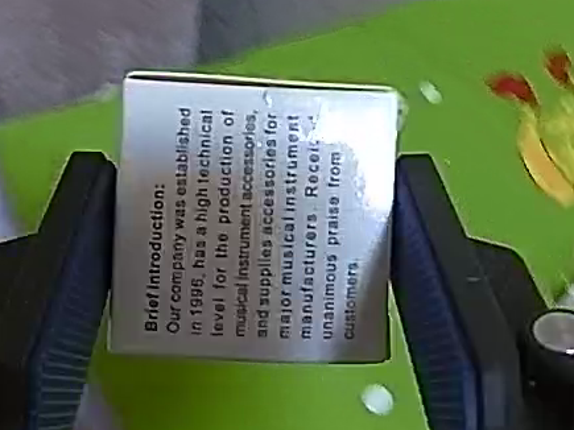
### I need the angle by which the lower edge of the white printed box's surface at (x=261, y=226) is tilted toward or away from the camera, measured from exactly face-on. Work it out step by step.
Normal (right, down, forward): (0.05, 0.10, -0.99)
Result: 7° away

